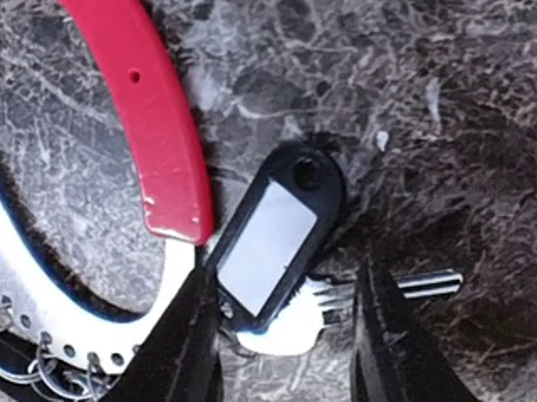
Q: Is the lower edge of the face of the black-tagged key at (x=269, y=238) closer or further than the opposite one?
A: Further.
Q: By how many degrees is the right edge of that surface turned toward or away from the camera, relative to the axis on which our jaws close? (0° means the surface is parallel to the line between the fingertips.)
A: Toward by 28 degrees.
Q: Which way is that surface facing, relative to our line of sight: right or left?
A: Left.
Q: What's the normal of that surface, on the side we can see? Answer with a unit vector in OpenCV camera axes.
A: x=-0.51, y=0.13, z=-0.85
